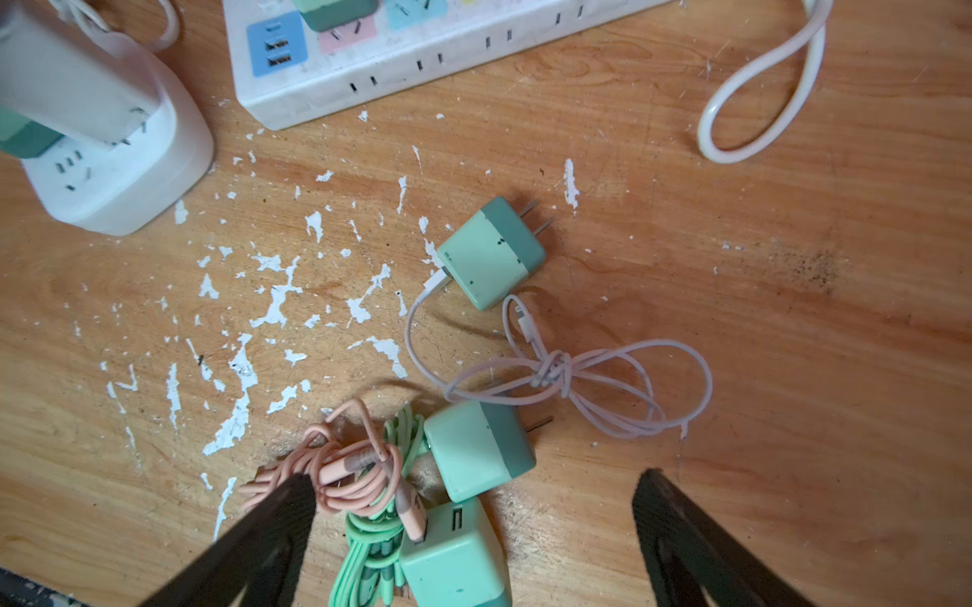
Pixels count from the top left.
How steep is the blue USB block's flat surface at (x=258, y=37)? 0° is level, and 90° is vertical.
0 deg
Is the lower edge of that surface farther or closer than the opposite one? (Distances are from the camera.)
closer
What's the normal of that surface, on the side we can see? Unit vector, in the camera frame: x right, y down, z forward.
(-0.07, -0.10, -0.99)
